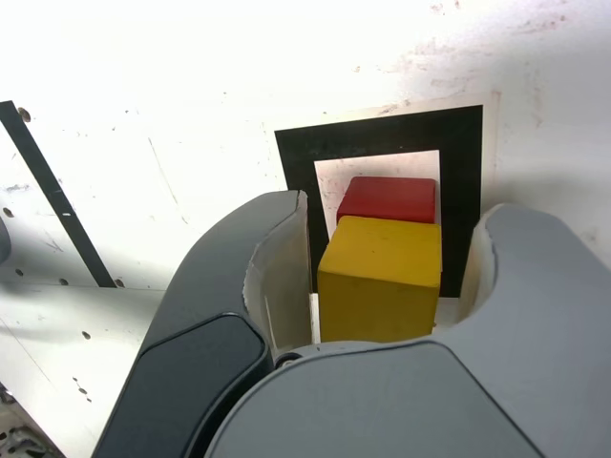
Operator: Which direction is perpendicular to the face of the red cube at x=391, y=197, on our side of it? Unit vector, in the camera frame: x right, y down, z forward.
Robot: (-0.10, -0.85, -0.52)
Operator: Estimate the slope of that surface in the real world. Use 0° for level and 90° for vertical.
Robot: 89 degrees
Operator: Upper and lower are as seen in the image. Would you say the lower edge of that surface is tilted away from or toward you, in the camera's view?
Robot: Toward me
